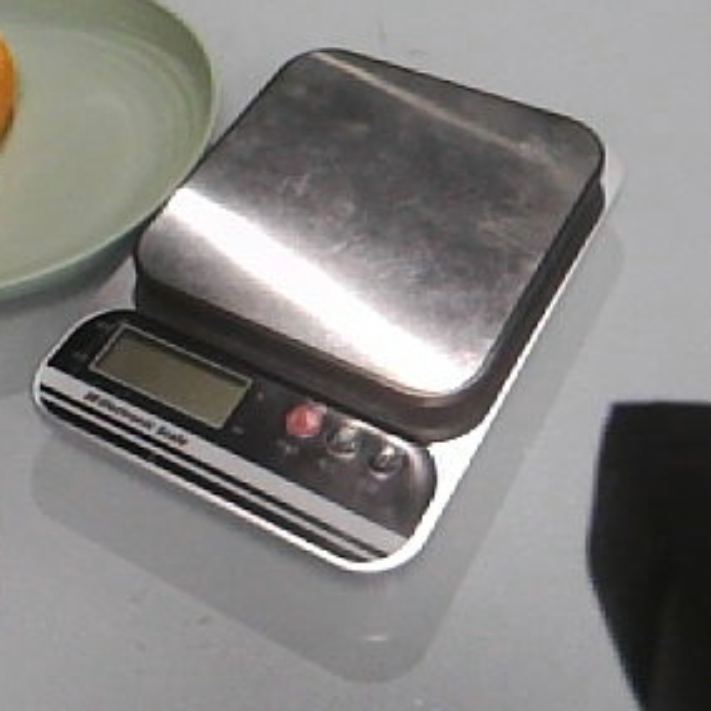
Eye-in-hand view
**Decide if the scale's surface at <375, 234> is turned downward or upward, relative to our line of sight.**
Up

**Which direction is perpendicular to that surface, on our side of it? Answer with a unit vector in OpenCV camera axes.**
(-0.05, -0.60, -0.80)

